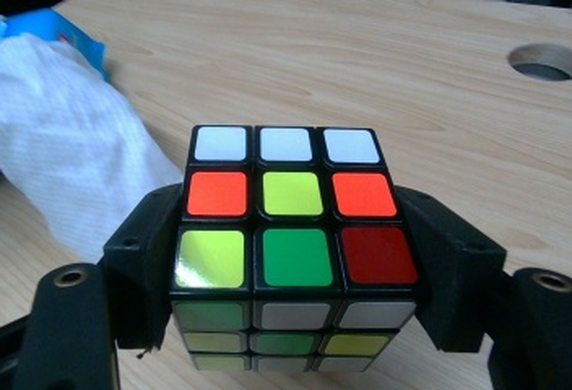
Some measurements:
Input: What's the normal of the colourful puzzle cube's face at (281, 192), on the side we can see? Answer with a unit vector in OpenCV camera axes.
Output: (0.10, -0.60, -0.79)
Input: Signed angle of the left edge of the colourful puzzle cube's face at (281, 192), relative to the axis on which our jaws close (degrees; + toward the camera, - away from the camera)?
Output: 1
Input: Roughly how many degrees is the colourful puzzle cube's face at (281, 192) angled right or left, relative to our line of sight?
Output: Right by 7 degrees.
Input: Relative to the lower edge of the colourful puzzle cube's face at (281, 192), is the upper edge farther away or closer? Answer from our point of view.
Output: Farther away.
